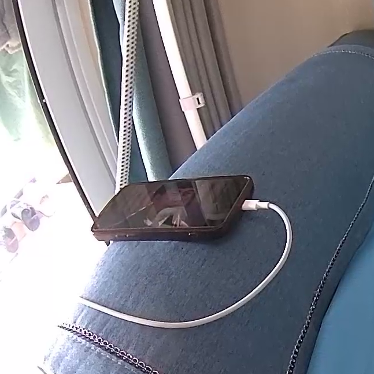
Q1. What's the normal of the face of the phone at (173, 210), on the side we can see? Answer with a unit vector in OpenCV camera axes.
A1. x=-0.33, y=-0.81, z=-0.48

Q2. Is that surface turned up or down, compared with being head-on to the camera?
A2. Up

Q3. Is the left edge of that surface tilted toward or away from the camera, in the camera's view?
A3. Away

